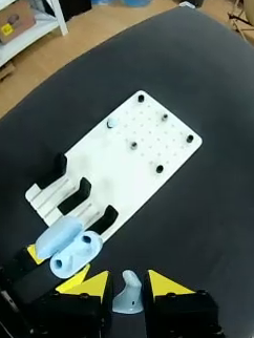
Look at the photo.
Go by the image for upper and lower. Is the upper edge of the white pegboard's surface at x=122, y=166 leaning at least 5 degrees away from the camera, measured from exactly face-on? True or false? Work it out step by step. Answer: Normal (right, down, forward): (-0.04, -0.30, -0.95)
Result: True.
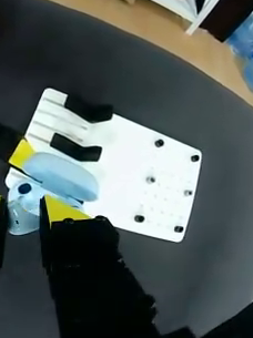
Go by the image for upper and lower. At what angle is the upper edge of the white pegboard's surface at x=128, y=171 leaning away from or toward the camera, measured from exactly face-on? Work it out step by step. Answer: Normal (right, down, forward): (0.42, -0.13, -0.90)
Result: Away from the camera by 8 degrees.
